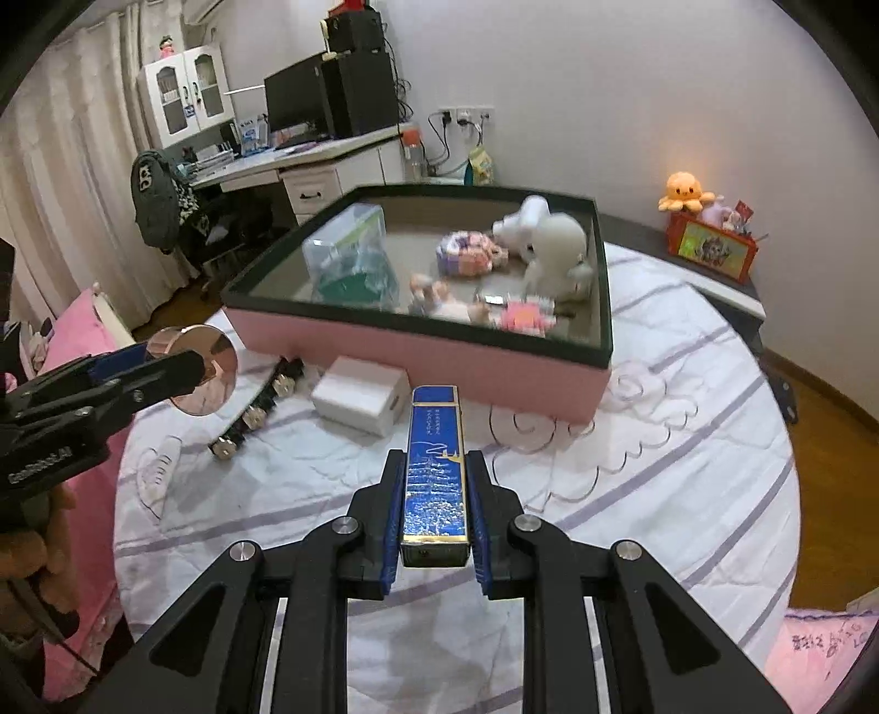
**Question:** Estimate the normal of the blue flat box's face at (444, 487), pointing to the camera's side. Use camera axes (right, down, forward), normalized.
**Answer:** (0.01, -0.87, -0.50)

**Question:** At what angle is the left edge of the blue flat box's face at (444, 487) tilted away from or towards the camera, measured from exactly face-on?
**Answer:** towards by 2°

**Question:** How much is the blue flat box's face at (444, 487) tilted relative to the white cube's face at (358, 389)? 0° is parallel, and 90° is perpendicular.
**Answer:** 18°

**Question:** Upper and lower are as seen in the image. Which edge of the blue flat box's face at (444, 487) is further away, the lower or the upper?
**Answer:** upper

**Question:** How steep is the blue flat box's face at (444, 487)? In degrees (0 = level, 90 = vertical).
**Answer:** 17°

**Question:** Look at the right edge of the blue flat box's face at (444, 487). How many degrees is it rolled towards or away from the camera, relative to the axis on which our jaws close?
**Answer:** 0°

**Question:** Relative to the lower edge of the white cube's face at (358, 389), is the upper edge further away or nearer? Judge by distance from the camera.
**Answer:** further away

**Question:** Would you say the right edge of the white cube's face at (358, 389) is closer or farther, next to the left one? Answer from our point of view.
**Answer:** closer

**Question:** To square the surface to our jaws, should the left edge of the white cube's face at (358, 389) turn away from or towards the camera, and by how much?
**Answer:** turn it towards the camera by 6°

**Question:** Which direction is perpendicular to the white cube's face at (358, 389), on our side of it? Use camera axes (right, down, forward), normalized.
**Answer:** (-0.08, -0.67, -0.73)

